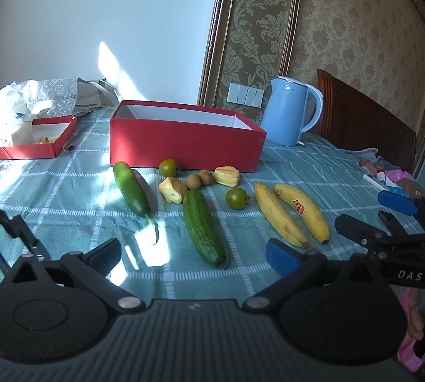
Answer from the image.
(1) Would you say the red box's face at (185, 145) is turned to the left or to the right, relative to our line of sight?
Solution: to the right
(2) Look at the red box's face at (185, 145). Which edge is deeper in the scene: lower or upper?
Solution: the lower edge
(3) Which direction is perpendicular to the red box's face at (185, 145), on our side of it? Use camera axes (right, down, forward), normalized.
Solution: (0.27, 0.55, -0.79)
